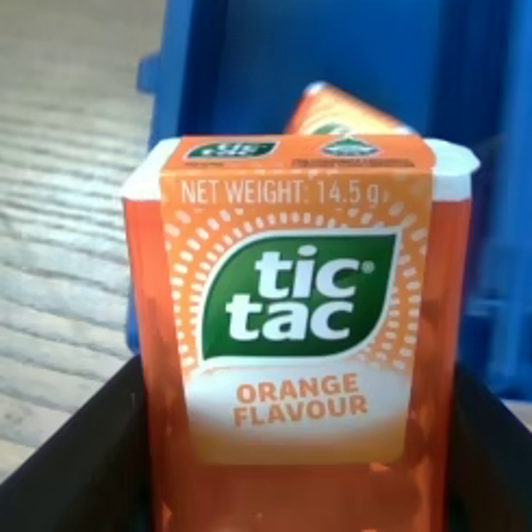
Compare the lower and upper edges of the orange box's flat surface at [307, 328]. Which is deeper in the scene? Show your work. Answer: Normal (right, down, forward): x=-0.04, y=0.37, z=-0.93
Result: lower
